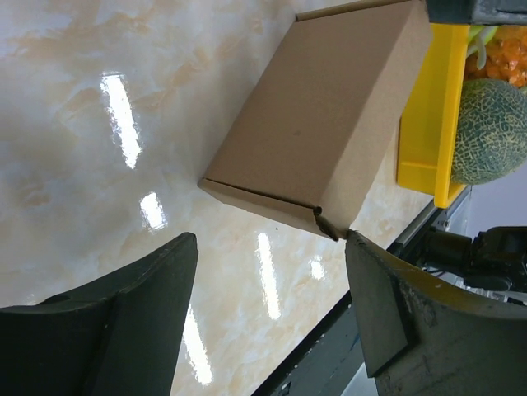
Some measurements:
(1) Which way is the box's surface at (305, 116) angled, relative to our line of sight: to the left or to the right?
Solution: To the left.
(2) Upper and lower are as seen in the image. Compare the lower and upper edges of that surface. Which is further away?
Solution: The upper edge.
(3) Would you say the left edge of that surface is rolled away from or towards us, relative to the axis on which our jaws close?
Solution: Away from us.
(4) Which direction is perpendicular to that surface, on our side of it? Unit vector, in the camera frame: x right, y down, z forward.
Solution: x=-0.55, y=-0.45, z=-0.70
